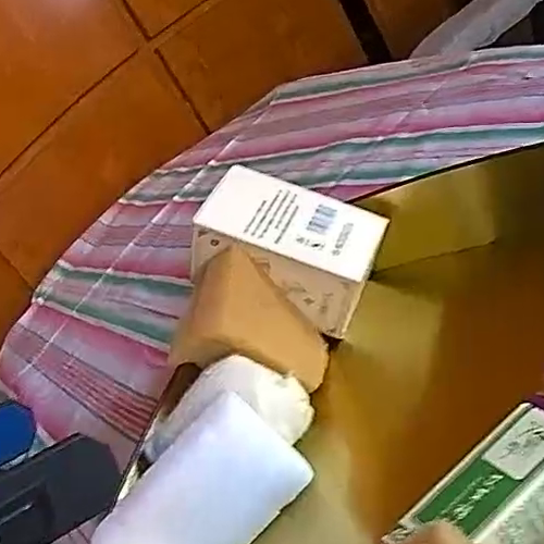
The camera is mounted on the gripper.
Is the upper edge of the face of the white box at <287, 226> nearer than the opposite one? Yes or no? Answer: No
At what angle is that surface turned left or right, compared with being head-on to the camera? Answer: Right by 9°
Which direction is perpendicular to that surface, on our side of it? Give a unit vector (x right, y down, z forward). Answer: (0.09, -0.62, -0.78)
